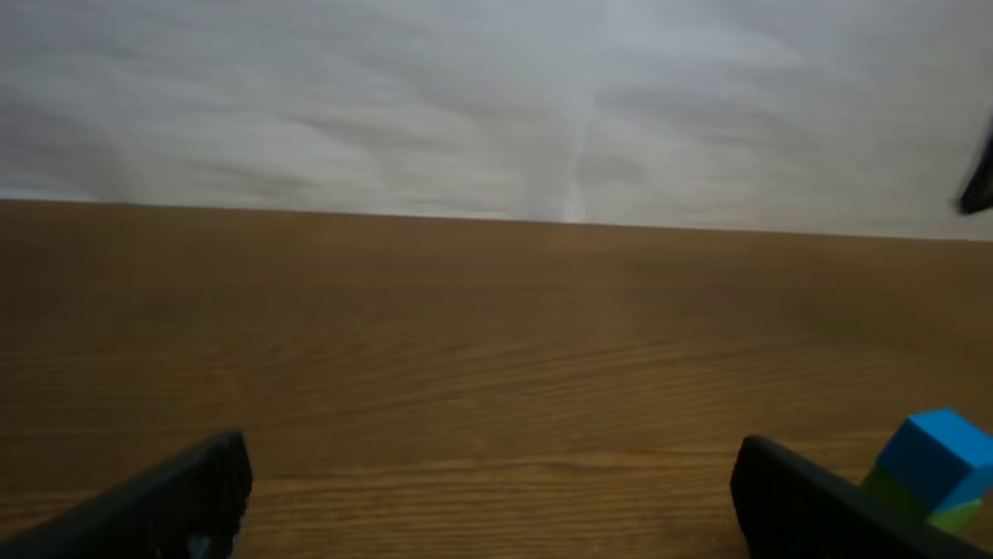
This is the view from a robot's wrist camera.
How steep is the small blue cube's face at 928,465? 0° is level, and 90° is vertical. 87 degrees
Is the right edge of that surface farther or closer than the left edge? Closer
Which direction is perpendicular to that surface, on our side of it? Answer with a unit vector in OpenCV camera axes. (-0.97, 0.05, -0.24)
